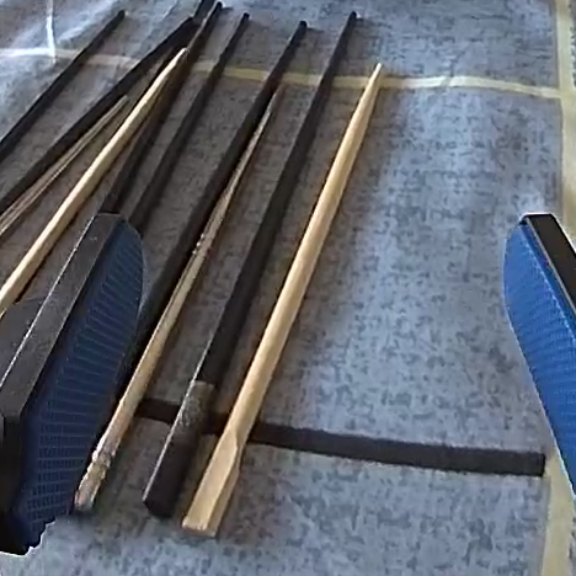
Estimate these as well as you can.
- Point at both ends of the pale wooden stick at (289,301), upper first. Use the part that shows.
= (380,64) and (193,533)
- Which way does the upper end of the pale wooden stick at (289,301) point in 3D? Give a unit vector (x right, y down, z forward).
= (0.30, -0.76, 0.57)
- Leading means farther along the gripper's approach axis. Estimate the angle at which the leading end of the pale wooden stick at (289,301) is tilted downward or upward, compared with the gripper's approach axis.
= Upward by 19°.
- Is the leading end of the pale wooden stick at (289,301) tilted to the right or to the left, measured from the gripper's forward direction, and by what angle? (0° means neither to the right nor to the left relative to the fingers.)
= To the right by 17°.
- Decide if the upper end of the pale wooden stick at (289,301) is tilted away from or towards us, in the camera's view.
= Away from us.
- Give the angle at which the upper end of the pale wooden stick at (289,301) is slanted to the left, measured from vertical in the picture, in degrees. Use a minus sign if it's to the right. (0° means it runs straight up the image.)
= -22
